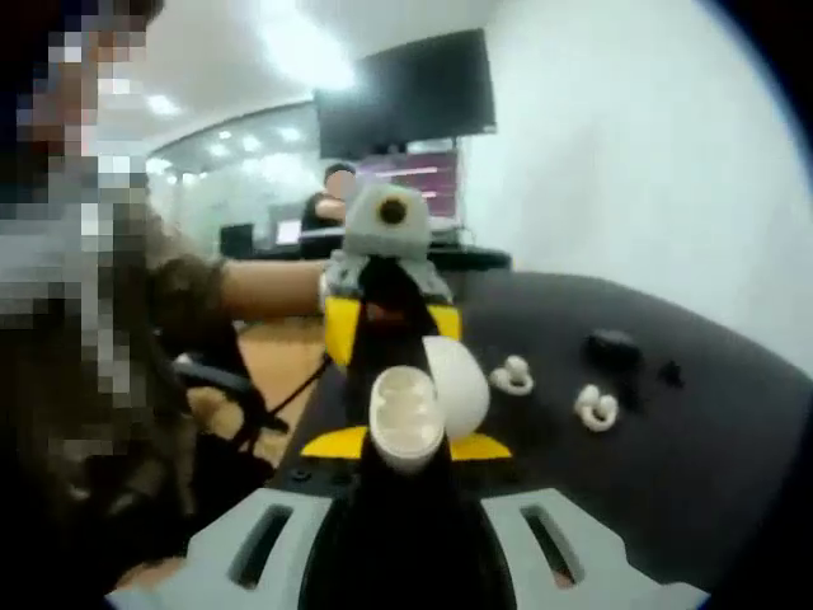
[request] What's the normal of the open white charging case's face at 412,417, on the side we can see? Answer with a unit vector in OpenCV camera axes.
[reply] x=-0.09, y=-0.76, z=-0.64
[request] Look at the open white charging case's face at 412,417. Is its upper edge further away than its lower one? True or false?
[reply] true
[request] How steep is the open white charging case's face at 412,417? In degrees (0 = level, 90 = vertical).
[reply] 25°
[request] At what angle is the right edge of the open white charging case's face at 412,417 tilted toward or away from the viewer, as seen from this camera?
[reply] toward the viewer by 5°
